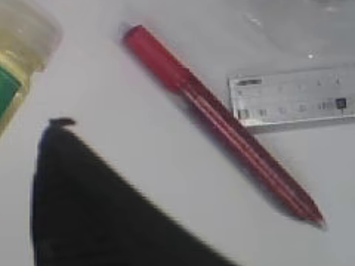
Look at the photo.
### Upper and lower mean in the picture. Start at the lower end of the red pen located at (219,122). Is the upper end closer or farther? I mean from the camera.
Closer

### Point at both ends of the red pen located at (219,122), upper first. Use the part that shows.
(130,29) and (320,228)

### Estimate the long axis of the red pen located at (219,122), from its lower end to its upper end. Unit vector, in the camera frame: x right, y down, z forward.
(-0.61, -0.68, -0.41)

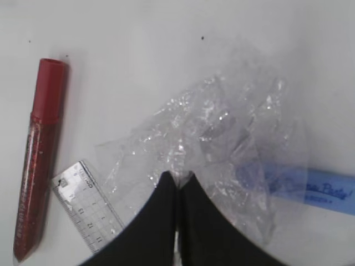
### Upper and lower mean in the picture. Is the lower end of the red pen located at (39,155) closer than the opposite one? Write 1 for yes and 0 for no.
0

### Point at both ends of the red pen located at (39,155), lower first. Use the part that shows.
(24,262) and (52,59)

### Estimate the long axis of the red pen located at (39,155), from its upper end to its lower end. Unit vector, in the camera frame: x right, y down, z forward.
(-0.27, 0.90, 0.33)

